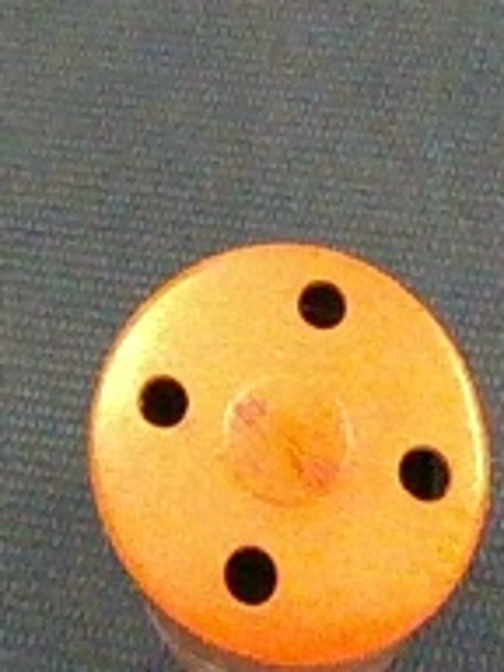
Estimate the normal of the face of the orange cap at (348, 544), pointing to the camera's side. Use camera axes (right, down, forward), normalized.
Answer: [0.02, -0.30, -0.95]
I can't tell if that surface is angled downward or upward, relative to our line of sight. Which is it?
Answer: Up
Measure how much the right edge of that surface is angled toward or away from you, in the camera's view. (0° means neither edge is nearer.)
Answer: 4° away
